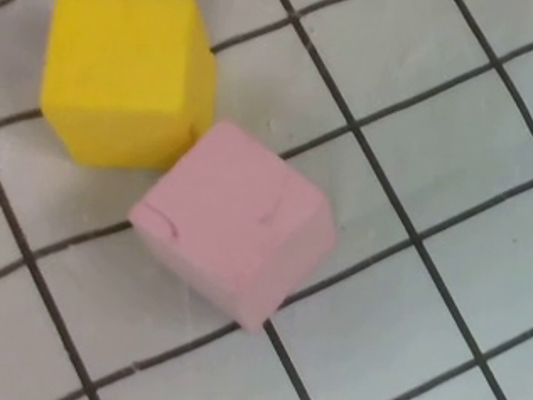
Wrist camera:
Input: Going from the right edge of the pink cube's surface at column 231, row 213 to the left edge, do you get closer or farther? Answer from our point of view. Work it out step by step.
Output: Normal (right, down, forward): x=-0.11, y=-0.34, z=-0.93
Result: farther
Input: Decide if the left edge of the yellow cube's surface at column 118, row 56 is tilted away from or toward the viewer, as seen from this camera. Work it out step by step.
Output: Normal (right, down, forward): x=-0.13, y=-0.35, z=-0.93
Result: away from the viewer
